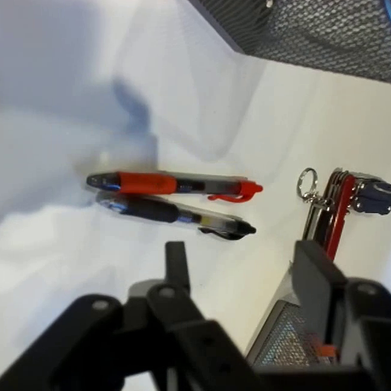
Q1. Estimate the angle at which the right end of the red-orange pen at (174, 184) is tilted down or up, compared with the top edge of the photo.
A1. 4 degrees down

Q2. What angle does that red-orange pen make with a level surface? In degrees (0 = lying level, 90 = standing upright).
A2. 0 degrees

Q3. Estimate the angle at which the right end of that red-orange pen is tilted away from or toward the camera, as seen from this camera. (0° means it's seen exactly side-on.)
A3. 47 degrees away

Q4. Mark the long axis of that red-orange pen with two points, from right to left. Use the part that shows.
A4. (262, 190) and (86, 179)

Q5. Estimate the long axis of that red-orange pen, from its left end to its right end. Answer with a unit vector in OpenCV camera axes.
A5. (0.68, 0.03, 0.73)

